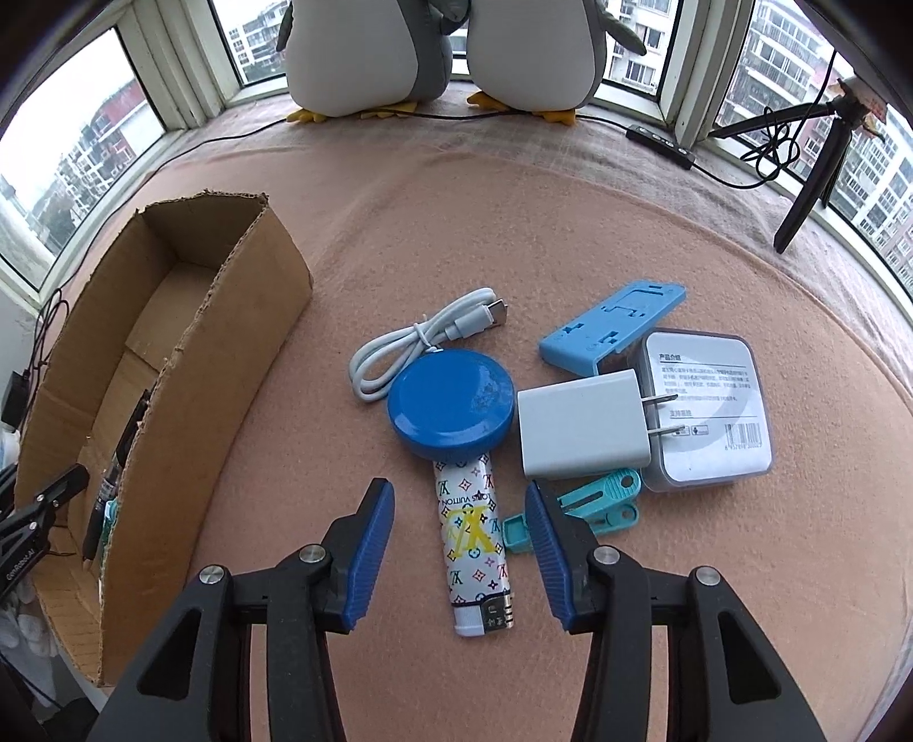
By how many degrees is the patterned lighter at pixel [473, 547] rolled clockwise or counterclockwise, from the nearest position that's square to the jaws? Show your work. Ends: upper [461, 457]; lower [485, 635]
Axis, lower to upper (right, down, forward): [-0.13, -0.91, 0.39]
Fingers: [0.00, -0.19, 0.98]
Result: 9 degrees counterclockwise.
